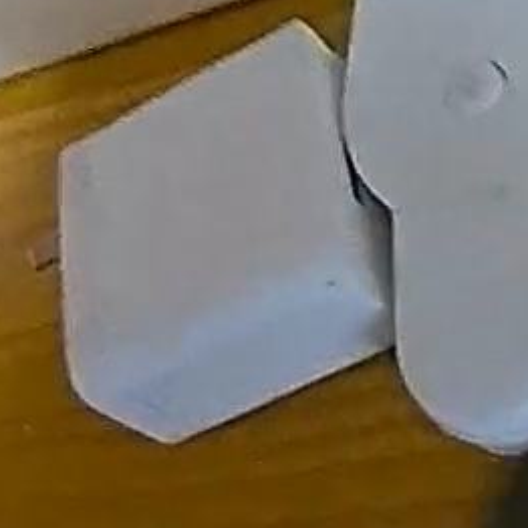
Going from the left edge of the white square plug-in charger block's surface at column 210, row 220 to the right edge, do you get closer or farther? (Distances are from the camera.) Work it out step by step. Normal (right, down, forward): [-0.53, -0.39, -0.75]
Result: closer
